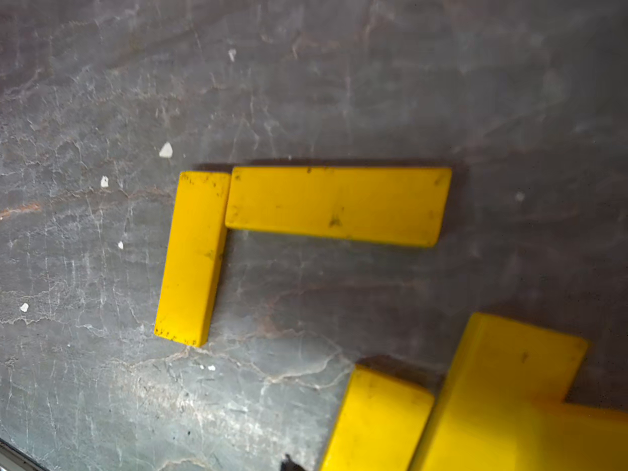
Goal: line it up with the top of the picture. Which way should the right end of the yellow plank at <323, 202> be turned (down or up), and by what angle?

Turn it up by 4 degrees.

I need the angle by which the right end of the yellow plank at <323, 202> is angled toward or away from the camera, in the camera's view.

Toward by 3 degrees.

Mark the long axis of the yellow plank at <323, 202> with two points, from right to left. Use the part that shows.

<445, 210> and <228, 196>

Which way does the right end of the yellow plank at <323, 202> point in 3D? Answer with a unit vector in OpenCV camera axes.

x=0.99, y=0.15, z=-0.06

